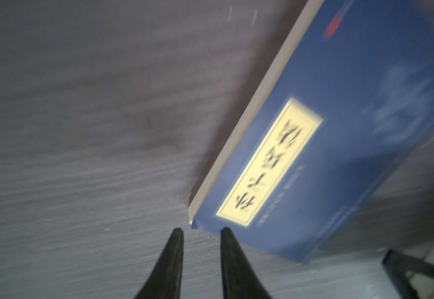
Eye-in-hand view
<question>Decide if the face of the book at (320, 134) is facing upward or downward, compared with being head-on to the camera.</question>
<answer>Down</answer>
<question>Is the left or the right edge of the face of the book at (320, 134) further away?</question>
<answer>Right</answer>
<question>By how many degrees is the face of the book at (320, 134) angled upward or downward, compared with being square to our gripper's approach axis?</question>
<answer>Up by 8 deg</answer>
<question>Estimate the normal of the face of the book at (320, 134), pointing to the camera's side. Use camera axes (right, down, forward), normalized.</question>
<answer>x=0.14, y=0.36, z=-0.92</answer>
